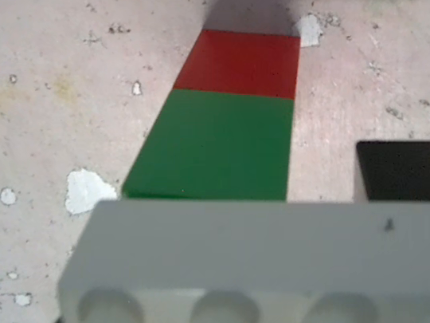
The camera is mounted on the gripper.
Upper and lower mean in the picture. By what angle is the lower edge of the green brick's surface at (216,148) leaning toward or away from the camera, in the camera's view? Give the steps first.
Normal (right, down, forward): x=0.00, y=-0.77, z=-0.64
Result: Toward the camera by 52 degrees.
